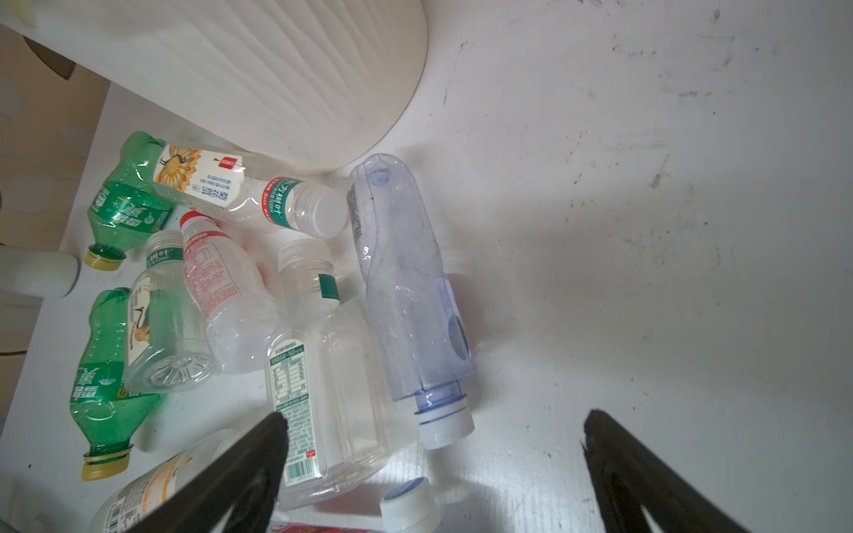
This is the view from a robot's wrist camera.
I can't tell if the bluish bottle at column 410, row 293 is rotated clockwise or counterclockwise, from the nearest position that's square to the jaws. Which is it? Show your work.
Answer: Ends: upper column 371, row 155; lower column 453, row 443
Axis, lower to upper (right, down, forward): (-0.30, -0.90, 0.31)
Fingers: (0.02, -0.47, 0.88)
Result: CCW
